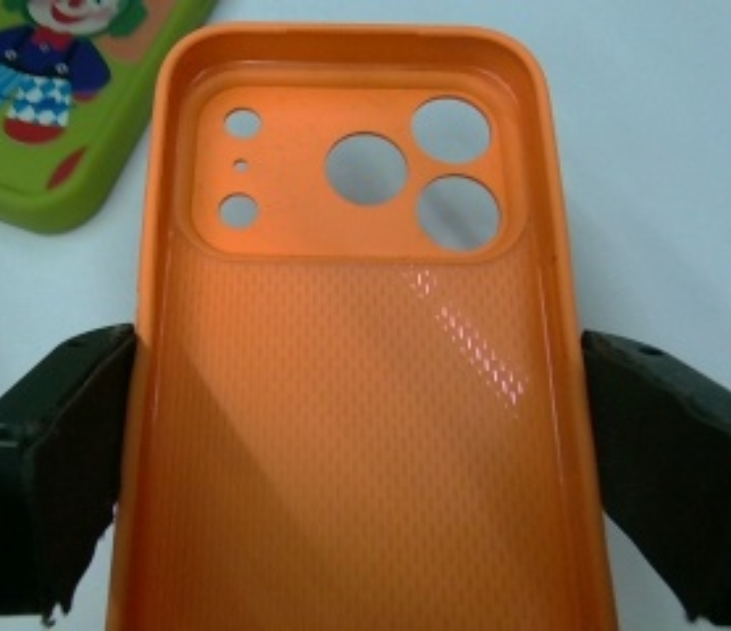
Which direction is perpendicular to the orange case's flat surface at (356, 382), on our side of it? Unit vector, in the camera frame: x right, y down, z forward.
[0.10, -0.28, -0.96]
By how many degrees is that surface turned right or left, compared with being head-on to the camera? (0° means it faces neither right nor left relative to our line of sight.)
Right by 5°
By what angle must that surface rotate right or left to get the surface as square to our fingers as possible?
Turn it right by 2°
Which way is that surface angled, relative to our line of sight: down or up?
Up
